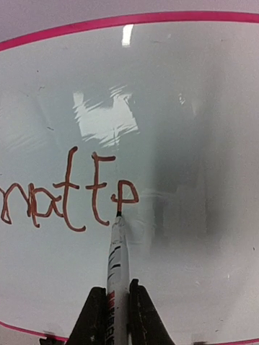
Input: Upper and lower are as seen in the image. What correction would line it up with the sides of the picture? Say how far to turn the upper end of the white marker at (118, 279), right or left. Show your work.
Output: Ends: upper (119, 214); lower (117, 344)
Result: Turn it 1 degree left
